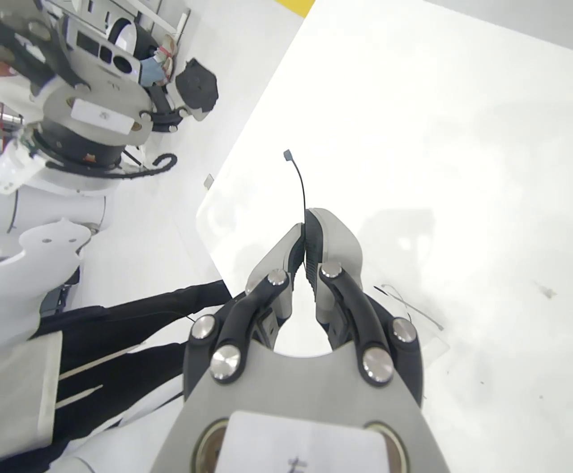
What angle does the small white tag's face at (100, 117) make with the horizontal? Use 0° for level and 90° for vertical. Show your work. Normal (right, down, forward): (0.52, 0.80, -0.31)
Up: (-0.59, 0.04, -0.80)
Result: 89 degrees
